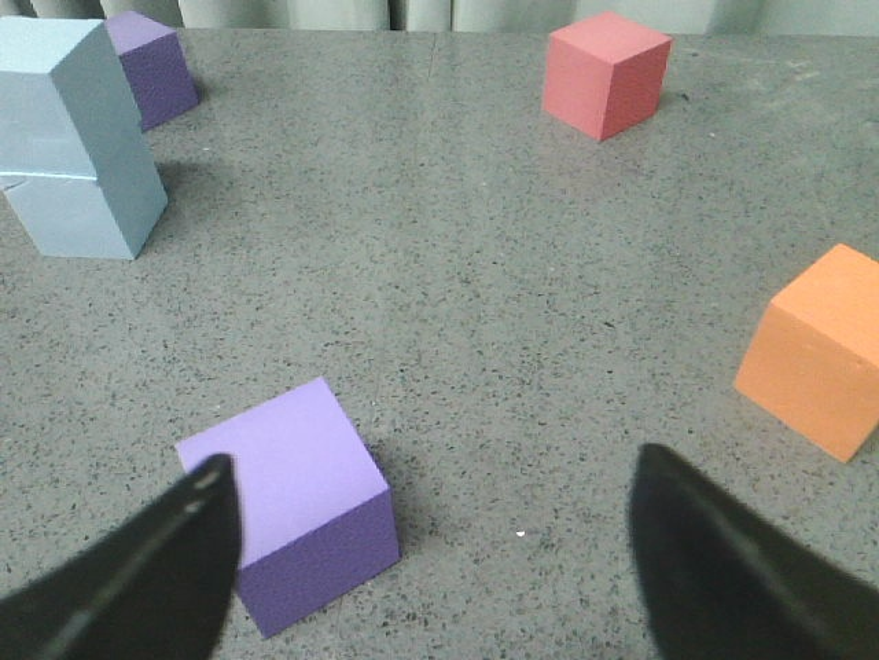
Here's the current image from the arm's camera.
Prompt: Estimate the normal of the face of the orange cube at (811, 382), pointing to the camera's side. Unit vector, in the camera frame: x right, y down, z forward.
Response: [-0.77, 0.48, -0.43]

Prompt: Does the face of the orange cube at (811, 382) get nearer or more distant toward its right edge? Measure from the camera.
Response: Nearer

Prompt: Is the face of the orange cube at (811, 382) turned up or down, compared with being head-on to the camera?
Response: Down

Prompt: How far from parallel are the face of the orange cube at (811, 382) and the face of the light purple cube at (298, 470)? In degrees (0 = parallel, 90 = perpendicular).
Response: 89°

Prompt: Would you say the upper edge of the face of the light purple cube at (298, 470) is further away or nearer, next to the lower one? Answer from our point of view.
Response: Further away

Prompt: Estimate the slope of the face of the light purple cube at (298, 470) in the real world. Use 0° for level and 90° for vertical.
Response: 1°

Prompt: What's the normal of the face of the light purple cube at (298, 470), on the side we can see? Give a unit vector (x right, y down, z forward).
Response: [-0.02, -0.66, -0.75]

